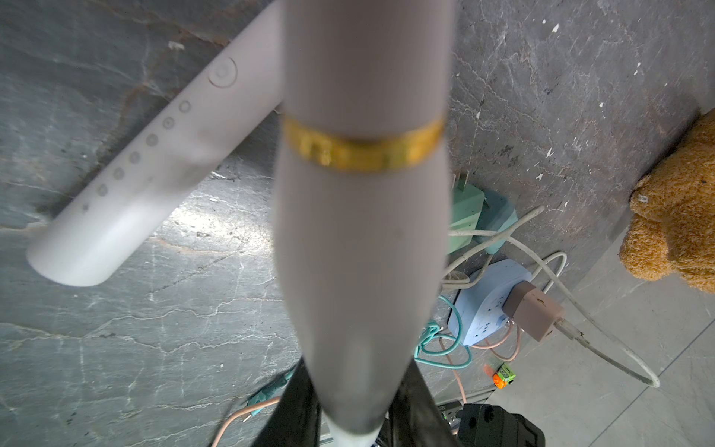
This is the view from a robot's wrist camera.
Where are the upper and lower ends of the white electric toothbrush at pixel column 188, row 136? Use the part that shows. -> column 294, row 20 and column 56, row 281
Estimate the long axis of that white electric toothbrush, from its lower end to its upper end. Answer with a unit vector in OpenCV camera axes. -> x=0.70, y=-0.72, z=-0.02
